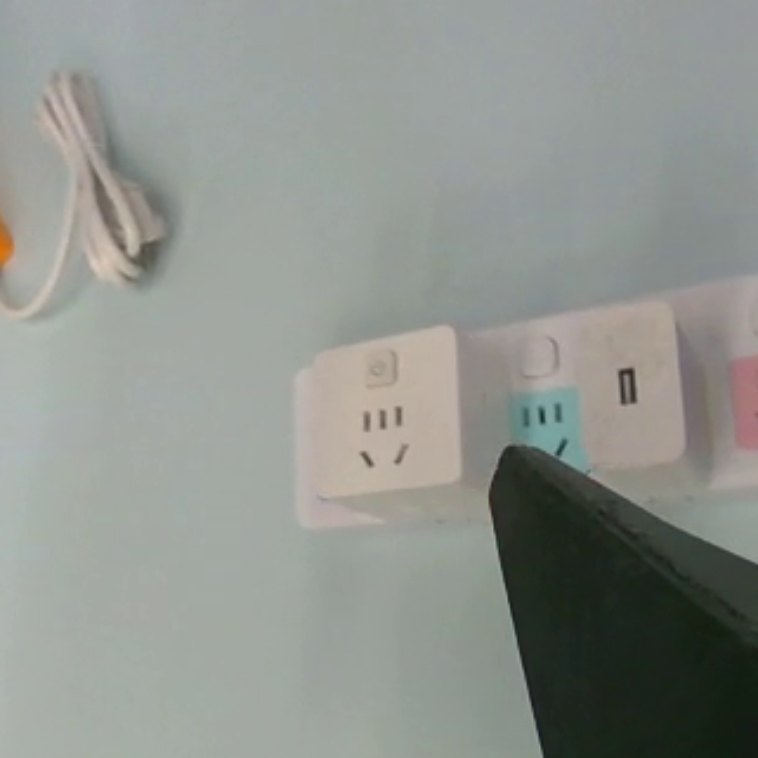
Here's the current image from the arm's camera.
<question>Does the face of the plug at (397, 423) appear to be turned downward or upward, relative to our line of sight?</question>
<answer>Up</answer>
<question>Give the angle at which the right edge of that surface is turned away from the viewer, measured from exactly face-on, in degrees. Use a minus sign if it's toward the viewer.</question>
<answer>-28</answer>
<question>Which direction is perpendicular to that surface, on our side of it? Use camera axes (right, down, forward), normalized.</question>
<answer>[-0.47, -0.33, -0.82]</answer>
